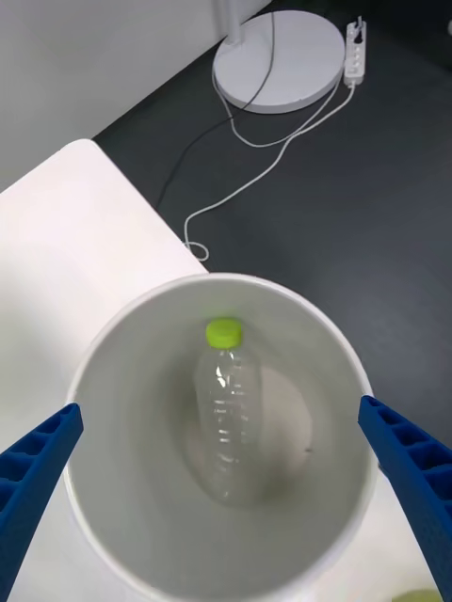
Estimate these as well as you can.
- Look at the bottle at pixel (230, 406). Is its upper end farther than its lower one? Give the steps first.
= Ends: upper (225, 318); lower (235, 505)
Axis, lower to upper (right, down, forward): x=-0.05, y=-0.97, z=-0.22
Result: no
